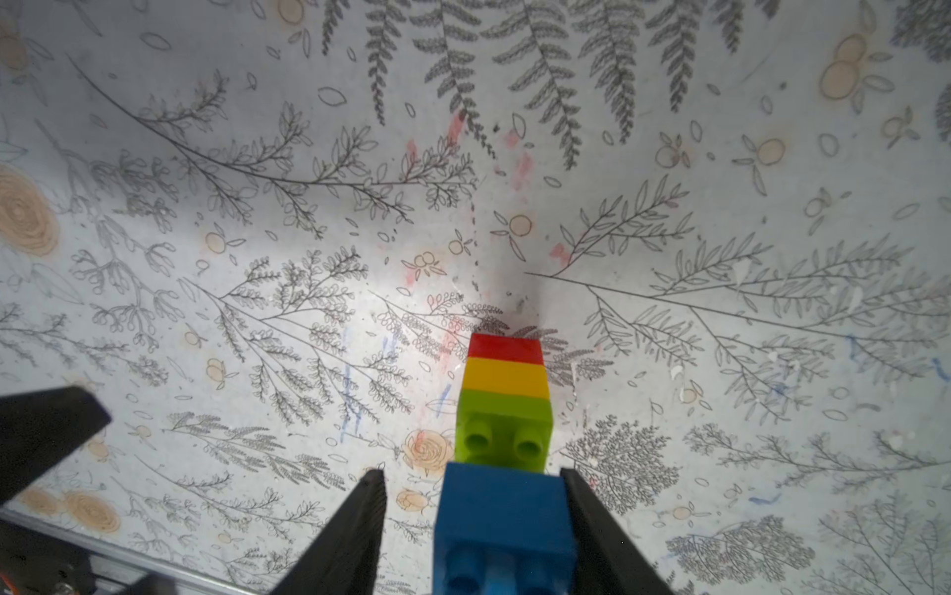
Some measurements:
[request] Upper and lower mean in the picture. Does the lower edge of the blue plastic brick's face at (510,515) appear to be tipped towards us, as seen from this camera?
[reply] Yes.
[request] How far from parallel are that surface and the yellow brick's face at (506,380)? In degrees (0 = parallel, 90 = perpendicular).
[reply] 4°.
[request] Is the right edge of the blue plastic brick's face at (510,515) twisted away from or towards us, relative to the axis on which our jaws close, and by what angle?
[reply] Away from us by 3°.
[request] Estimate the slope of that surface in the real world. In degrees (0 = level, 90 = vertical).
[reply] 86°.
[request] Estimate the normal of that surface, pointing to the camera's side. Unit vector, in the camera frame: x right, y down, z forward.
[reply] [0.06, -0.89, -0.45]
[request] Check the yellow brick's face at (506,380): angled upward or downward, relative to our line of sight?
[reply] Upward.
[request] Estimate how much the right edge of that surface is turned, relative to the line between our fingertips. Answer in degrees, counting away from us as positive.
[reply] 4
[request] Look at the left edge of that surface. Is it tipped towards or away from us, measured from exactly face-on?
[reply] Towards us.
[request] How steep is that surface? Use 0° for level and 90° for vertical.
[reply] 90°.
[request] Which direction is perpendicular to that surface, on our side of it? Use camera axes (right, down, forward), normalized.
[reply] [0.08, -0.92, -0.39]
